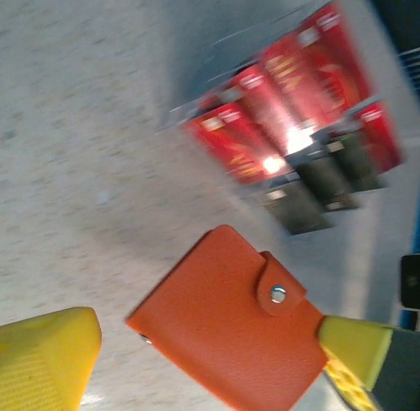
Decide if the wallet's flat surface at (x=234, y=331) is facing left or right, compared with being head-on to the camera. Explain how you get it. Normal (right, down, forward): x=0.17, y=-0.16, z=-0.97
Result: Right
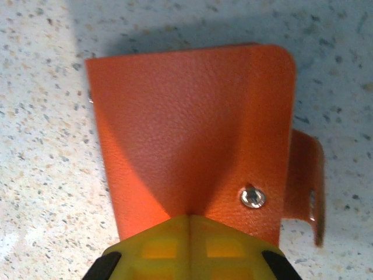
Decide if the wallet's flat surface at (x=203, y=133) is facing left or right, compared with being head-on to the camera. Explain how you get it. Normal (right, down, forward): x=-0.27, y=0.35, z=-0.89
Result: Left
